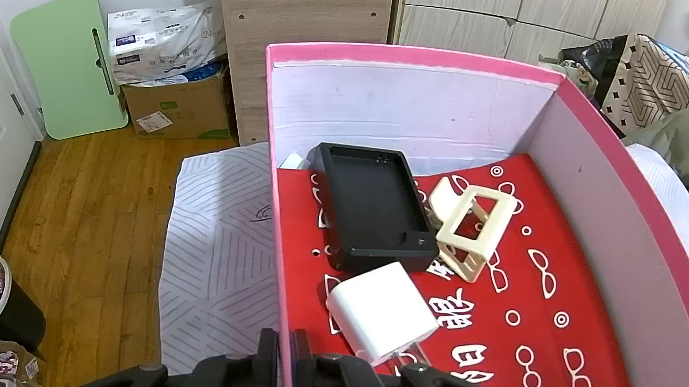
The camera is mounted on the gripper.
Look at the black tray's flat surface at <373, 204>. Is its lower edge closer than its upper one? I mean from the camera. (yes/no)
yes
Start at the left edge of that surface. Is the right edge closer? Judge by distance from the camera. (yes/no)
no
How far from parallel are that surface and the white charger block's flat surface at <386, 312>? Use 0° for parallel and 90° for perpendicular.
9 deg
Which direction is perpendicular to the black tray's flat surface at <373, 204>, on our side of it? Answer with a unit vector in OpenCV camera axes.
x=0.23, y=-0.70, z=-0.68
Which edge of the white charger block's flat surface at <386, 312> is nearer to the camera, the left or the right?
the left edge
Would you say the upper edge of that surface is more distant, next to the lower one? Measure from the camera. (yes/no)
yes
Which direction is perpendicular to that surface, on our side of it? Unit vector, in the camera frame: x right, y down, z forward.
x=0.10, y=-0.64, z=-0.76
